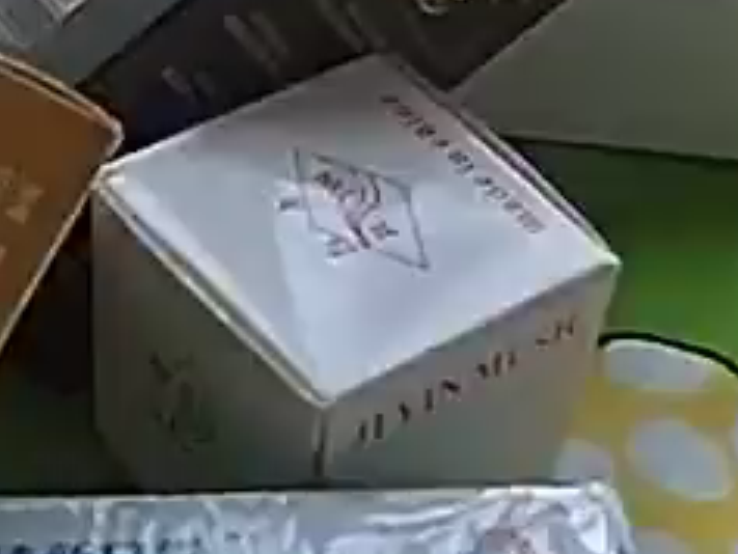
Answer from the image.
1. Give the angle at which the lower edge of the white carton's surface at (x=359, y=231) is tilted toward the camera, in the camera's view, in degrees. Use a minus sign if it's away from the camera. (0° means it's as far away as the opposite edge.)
47
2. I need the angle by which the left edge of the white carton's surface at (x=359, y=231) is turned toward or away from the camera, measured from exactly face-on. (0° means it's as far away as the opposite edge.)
toward by 7°
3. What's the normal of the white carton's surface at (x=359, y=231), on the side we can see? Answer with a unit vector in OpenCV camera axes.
[0.09, -0.71, -0.70]
